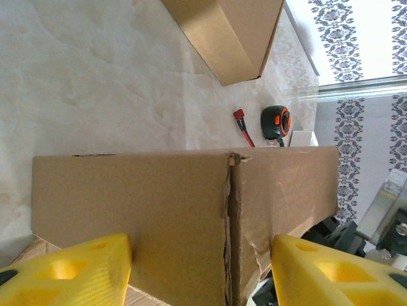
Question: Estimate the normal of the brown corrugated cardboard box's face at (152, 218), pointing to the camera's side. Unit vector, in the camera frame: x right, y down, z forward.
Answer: (-0.60, -0.05, -0.80)

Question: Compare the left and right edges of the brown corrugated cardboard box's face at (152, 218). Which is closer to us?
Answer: Right

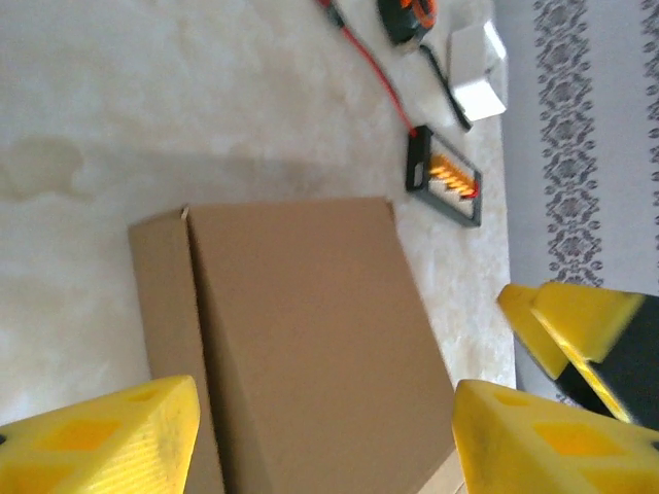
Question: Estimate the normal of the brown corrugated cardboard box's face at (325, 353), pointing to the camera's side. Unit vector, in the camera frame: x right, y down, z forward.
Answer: (0.69, -0.31, -0.65)

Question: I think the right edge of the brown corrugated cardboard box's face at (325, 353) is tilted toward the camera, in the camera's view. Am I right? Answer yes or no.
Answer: No

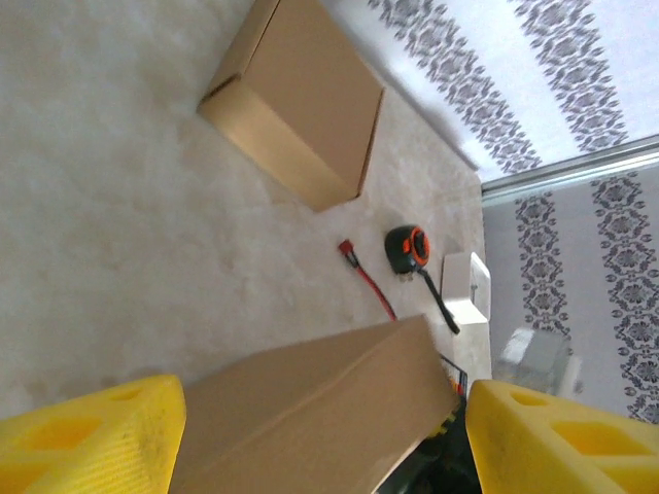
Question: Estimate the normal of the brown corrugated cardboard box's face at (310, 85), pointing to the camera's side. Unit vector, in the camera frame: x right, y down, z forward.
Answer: (0.75, -0.16, -0.64)

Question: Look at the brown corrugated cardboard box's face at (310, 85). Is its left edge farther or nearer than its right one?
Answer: Nearer

